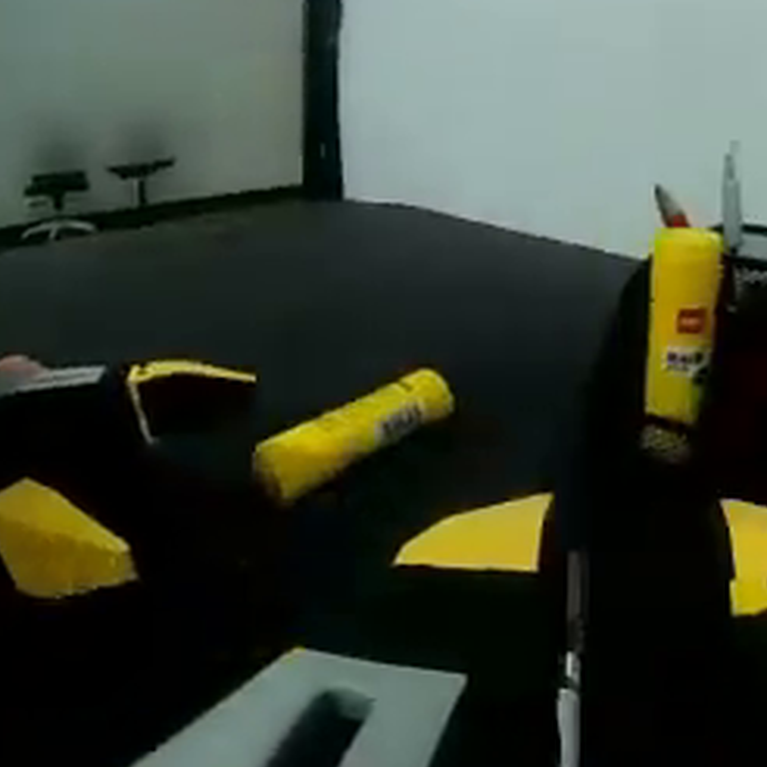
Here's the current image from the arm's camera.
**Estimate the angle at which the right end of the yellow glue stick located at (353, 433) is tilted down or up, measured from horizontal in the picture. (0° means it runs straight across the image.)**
27 deg up.

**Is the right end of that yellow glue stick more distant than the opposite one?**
Yes.

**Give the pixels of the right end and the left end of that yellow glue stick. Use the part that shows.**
(447, 384) and (259, 479)

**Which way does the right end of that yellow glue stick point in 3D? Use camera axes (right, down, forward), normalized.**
(0.75, -0.36, 0.56)

